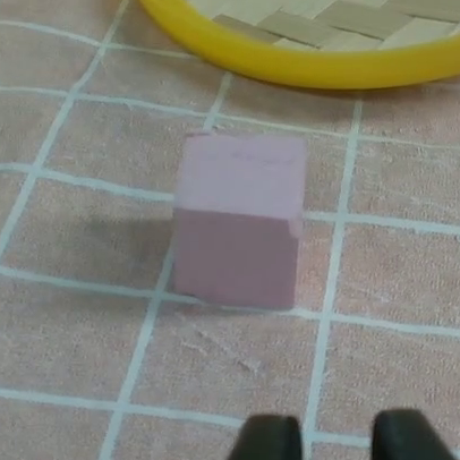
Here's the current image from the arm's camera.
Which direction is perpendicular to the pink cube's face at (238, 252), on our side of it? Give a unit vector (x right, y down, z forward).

[-0.16, 0.67, -0.73]

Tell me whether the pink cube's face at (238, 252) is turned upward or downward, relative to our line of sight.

Down.

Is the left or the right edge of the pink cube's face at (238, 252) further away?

Left.

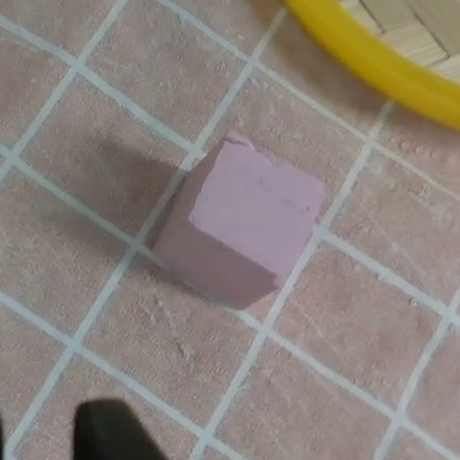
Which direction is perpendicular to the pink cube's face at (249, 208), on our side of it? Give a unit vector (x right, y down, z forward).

[0.37, -0.33, -0.86]

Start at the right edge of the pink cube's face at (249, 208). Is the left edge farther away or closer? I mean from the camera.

Closer.

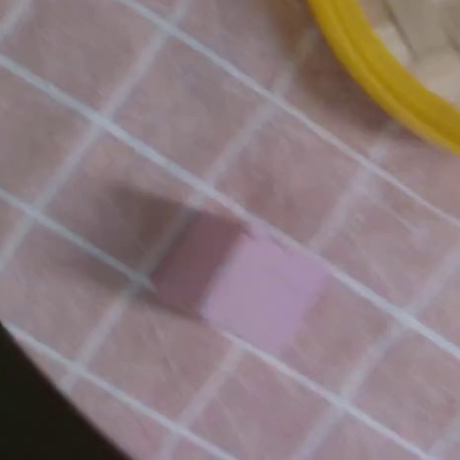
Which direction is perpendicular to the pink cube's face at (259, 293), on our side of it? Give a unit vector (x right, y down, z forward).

[0.48, 0.18, -0.86]

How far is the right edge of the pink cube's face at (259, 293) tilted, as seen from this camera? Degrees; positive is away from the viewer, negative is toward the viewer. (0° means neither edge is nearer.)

31

